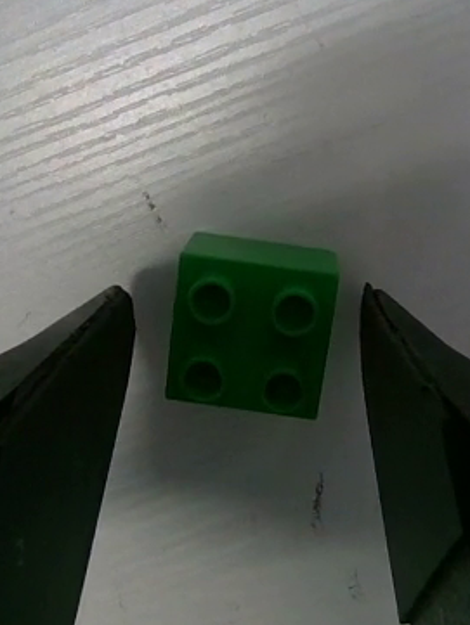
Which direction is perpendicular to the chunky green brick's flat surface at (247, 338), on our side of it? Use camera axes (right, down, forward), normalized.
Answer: [-0.12, 0.33, -0.94]
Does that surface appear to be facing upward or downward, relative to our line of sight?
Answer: Downward
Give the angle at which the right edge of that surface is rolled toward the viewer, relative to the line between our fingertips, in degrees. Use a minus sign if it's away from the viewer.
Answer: 3
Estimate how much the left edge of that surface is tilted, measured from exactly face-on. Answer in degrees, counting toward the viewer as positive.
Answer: -6
